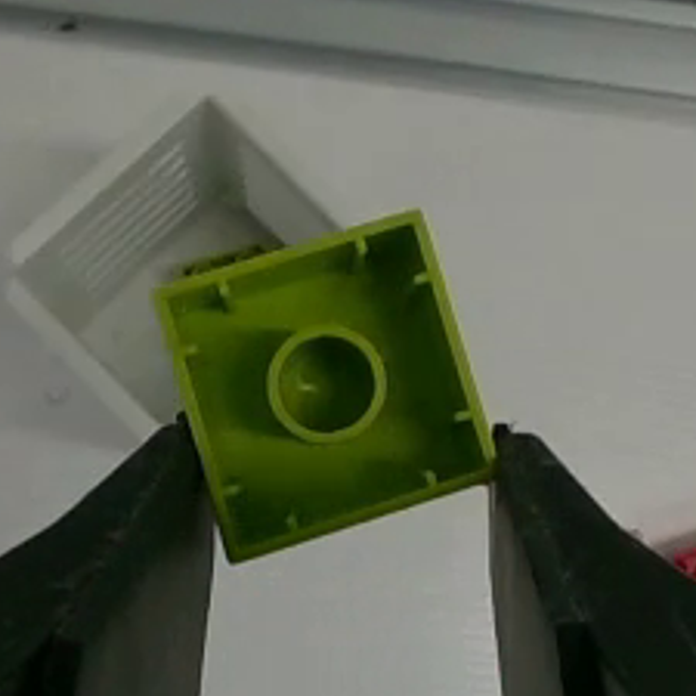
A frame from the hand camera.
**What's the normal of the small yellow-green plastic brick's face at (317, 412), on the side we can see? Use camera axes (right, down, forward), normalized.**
x=0.02, y=-0.24, z=-0.97

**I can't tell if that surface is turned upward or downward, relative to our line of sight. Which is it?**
upward

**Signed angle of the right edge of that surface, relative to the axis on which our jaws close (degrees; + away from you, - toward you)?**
4

